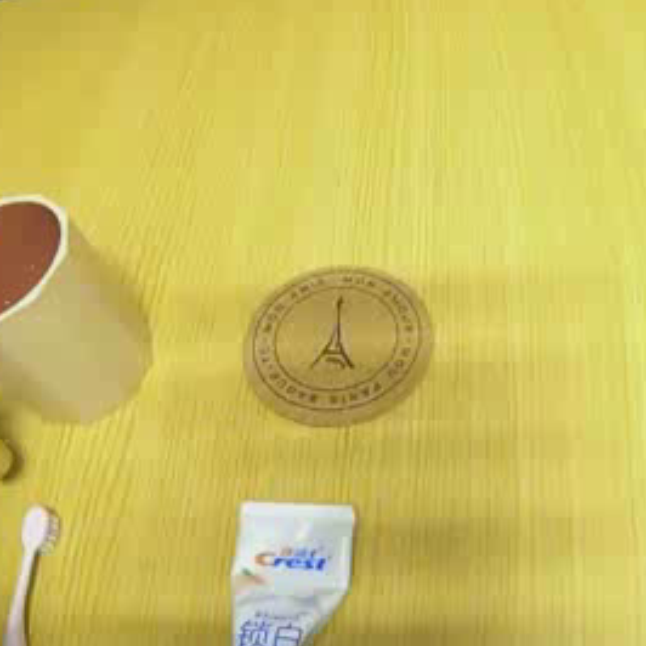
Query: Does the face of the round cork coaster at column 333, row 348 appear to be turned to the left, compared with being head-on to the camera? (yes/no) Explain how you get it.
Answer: Normal (right, down, forward): [-0.22, -0.53, -0.82]
Result: Yes.
